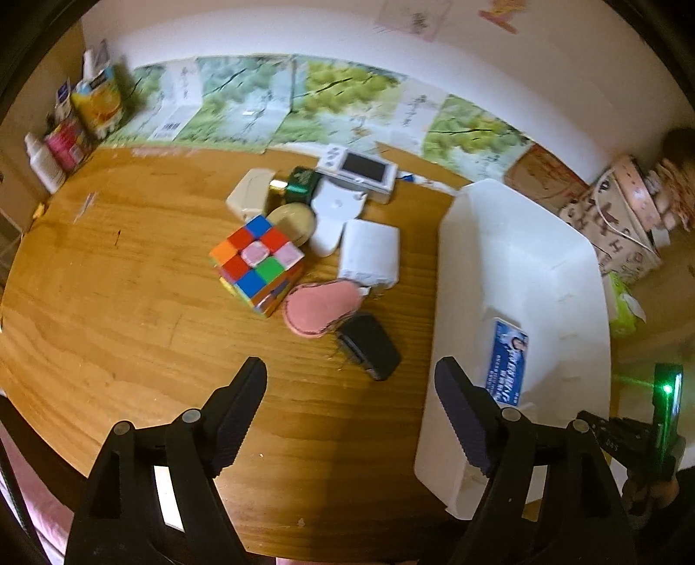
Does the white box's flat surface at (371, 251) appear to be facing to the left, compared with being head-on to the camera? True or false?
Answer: false
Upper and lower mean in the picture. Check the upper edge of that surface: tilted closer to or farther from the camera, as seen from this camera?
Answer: farther from the camera
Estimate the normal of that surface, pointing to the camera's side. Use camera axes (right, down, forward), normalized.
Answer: [0.16, -0.32, -0.93]
